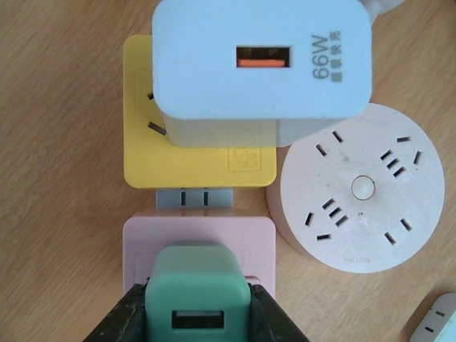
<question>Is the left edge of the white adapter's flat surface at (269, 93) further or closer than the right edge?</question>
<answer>closer</answer>
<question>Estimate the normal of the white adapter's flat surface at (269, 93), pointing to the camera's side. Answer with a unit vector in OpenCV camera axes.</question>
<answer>(0.14, -0.05, -0.99)</answer>
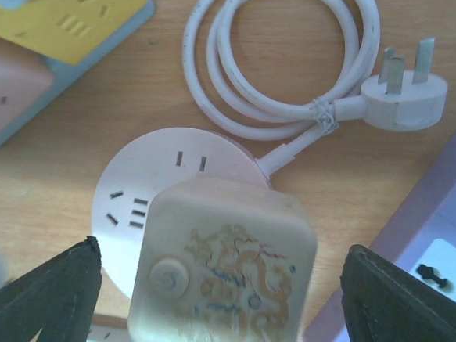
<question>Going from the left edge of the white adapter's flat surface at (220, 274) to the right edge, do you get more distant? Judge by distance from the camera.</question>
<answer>no</answer>
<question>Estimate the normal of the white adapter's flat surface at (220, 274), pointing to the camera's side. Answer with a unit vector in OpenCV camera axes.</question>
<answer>(-0.11, 0.03, -0.99)</answer>
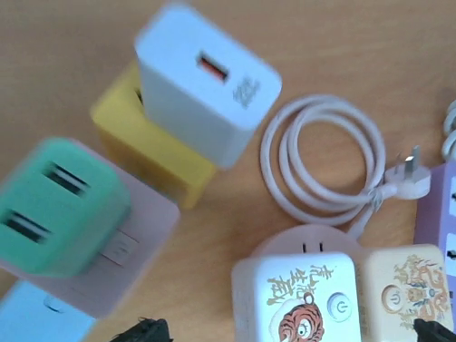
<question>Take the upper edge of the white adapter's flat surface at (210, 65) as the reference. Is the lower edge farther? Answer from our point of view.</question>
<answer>no</answer>
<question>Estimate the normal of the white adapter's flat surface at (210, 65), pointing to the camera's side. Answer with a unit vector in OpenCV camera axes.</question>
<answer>(0.16, -0.27, -0.95)</answer>
